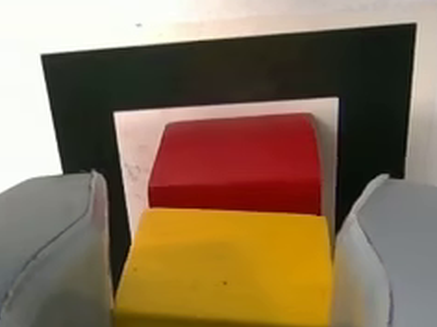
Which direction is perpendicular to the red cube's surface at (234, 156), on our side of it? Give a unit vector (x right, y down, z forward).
x=-0.10, y=-0.88, z=-0.47

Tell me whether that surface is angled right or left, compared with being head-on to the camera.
left

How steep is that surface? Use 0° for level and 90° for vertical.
88°

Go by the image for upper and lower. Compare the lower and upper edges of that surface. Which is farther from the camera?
upper

